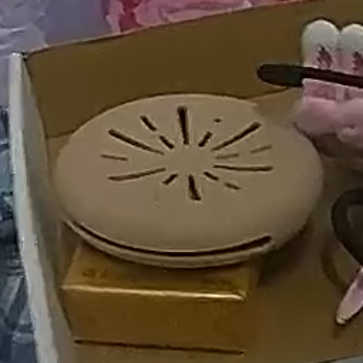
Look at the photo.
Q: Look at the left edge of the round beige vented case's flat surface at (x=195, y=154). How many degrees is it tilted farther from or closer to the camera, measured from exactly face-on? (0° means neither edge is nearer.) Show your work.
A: Normal (right, down, forward): (-0.05, -0.82, -0.56)
Result: Farther by 5 deg
